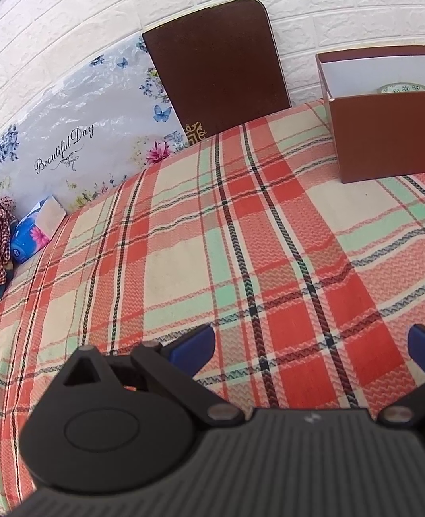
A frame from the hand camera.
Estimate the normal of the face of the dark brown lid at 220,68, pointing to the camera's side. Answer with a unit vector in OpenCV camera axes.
(0.06, 0.65, -0.76)
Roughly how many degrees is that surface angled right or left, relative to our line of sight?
right by 2 deg
